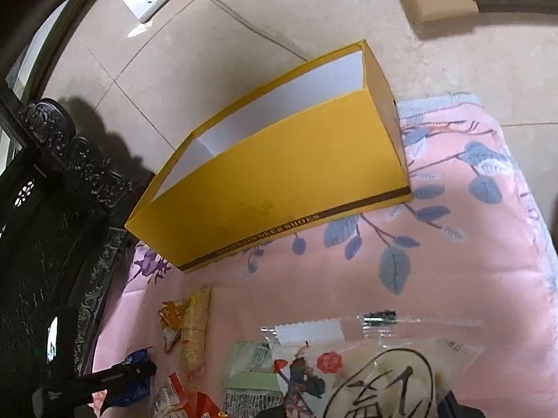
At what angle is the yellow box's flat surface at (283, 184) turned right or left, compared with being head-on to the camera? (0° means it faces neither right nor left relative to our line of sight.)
Left by 13°.
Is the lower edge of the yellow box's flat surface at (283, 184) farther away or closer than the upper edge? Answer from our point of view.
Farther away.
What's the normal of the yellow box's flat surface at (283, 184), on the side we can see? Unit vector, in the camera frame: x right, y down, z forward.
x=-0.17, y=0.71, z=-0.69
